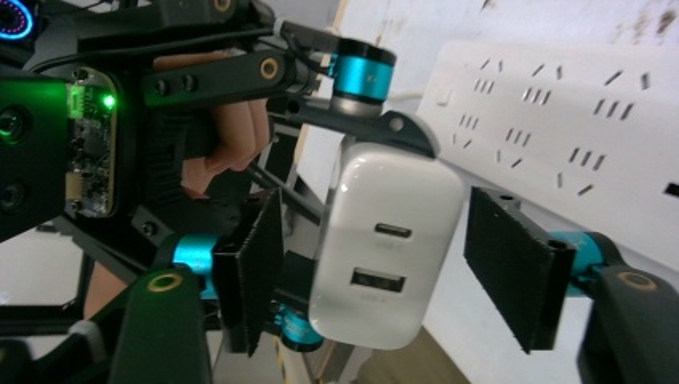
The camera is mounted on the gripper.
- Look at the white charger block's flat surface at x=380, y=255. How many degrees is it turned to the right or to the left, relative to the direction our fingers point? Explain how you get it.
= Normal (right, down, forward): [-0.08, 0.28, -0.96]
Fingers: [-0.01, -0.31, 0.95]
Result: left by 5°
